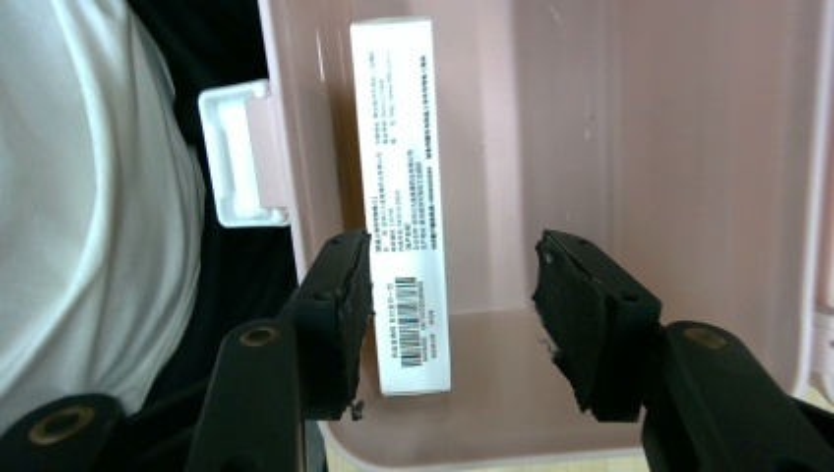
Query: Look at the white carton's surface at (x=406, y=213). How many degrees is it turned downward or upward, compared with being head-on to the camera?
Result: downward by 7°
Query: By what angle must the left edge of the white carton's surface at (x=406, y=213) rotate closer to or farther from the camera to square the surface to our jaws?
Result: 0°
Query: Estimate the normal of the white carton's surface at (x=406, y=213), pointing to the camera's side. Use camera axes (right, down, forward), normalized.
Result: [0.02, 0.17, -0.99]
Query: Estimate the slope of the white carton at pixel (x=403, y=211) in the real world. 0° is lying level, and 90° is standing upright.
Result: 1°
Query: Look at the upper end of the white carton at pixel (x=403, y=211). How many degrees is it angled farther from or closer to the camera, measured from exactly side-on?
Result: closer to the camera by 7°
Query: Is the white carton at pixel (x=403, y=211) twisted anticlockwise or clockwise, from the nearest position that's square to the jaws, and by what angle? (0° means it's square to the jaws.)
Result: anticlockwise by 5°
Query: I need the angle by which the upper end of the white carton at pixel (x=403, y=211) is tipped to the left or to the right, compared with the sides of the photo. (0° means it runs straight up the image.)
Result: to the left by 5°
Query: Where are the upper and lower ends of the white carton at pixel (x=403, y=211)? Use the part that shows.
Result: (x=387, y=18) and (x=418, y=394)
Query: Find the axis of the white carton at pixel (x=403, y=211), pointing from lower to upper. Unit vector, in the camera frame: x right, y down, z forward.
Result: [-0.08, -0.98, -0.17]
